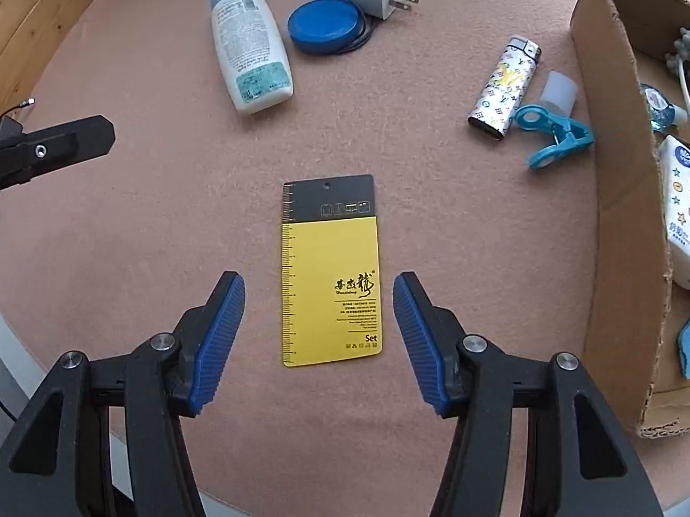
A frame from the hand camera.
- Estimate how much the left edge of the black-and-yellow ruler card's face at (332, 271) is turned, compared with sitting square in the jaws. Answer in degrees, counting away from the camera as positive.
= 14
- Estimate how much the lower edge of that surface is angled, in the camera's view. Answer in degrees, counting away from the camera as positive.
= -7
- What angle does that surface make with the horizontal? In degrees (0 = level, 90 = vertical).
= 1 deg.
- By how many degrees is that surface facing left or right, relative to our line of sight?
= 12 deg left.
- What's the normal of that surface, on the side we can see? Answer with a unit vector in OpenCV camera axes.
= (-0.17, -0.17, -0.97)
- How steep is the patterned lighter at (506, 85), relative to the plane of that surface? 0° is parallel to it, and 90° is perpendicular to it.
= 1 deg.
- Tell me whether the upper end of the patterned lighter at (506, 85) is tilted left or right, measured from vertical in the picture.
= Right.
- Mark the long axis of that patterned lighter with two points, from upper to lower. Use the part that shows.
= (527, 38) and (483, 132)
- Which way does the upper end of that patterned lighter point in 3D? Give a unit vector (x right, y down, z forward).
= (0.58, -0.81, 0.02)
